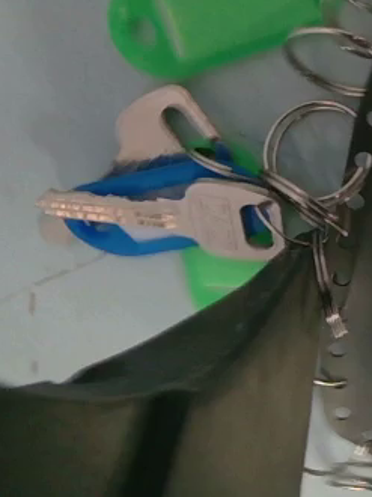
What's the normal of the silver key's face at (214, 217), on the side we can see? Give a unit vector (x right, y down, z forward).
x=-0.31, y=0.57, z=-0.77
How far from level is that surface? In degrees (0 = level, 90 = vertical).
7 deg
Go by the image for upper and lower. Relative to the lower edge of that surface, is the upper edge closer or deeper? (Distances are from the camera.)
closer
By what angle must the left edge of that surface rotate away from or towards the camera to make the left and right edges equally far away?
turn it towards the camera by 19 deg
